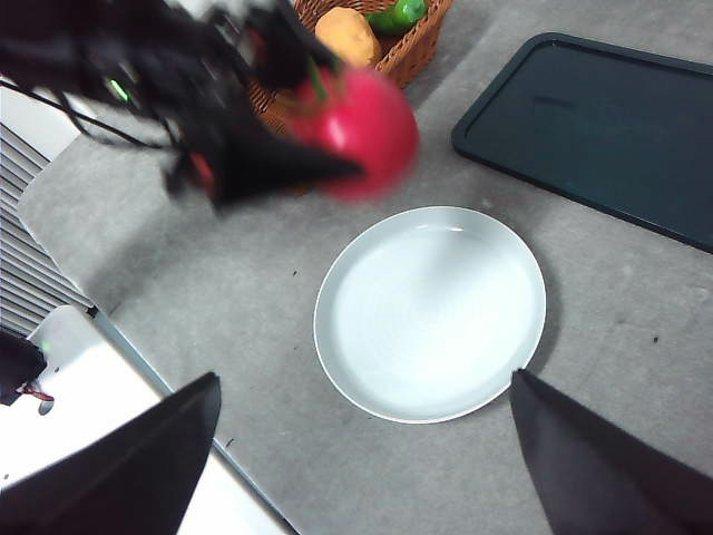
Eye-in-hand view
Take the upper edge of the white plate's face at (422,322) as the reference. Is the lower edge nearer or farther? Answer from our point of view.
Nearer.
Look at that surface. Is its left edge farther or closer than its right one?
Farther.
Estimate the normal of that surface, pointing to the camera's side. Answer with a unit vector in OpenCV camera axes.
[-0.35, -0.48, -0.80]
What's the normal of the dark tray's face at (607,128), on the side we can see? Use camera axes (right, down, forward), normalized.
[-0.35, -0.49, -0.80]
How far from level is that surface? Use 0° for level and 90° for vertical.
1 degree.
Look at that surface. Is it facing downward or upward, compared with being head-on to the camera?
Upward.
